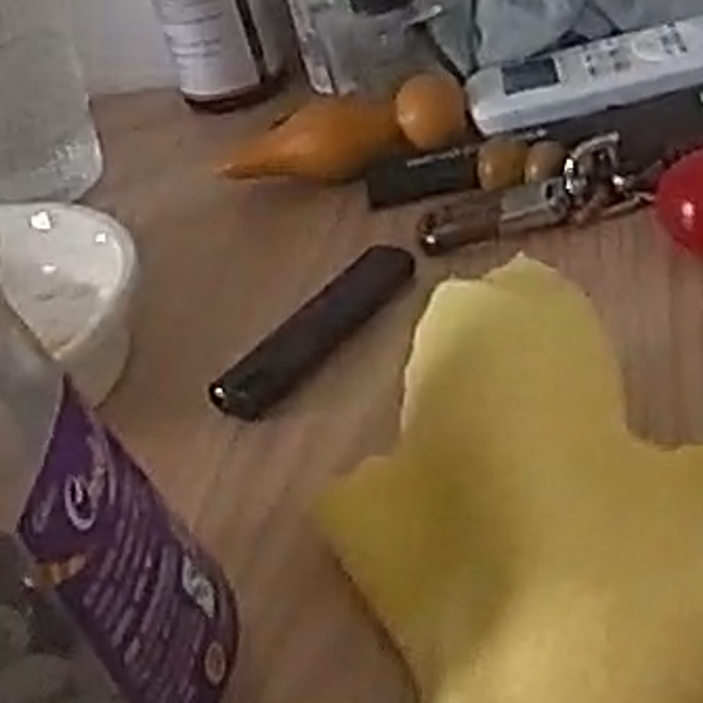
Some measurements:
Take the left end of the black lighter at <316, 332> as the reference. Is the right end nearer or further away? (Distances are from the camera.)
further away
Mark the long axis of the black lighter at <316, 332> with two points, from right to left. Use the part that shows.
<409, 246> and <223, 418>
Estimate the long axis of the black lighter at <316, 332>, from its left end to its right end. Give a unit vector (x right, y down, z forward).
[0.57, -0.55, 0.61]
